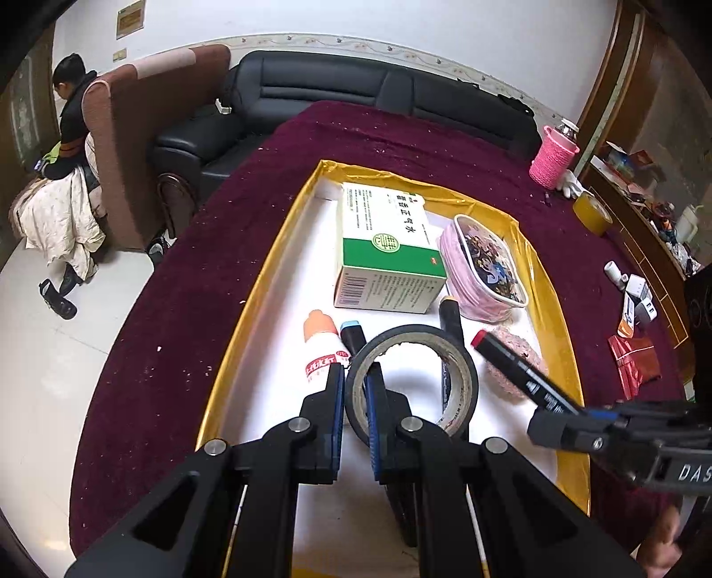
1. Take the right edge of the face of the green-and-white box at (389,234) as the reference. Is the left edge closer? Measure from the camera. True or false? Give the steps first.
Normal (right, down, forward): [0.19, -0.61, -0.77]
Result: True
